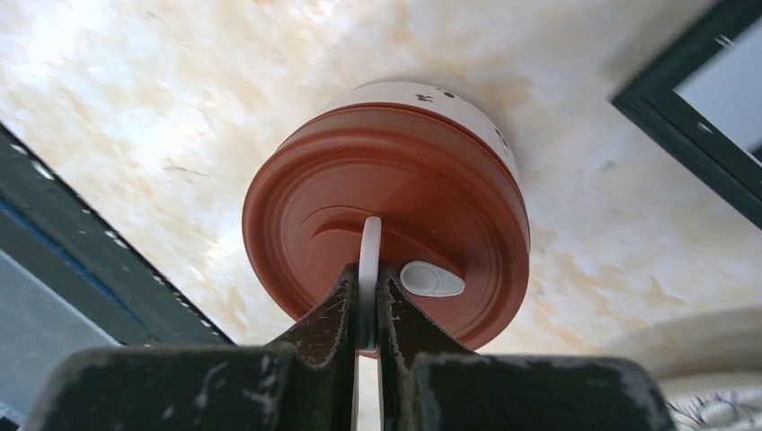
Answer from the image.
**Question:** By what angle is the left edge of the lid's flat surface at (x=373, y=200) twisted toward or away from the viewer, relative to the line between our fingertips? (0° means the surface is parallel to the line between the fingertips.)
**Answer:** Away from the viewer by 11 deg

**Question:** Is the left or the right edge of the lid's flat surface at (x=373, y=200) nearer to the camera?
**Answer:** The right edge

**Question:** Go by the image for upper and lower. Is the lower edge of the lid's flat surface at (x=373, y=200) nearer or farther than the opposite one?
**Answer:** Farther

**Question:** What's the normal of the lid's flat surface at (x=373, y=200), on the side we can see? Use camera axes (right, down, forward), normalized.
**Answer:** (-0.19, 0.53, -0.83)

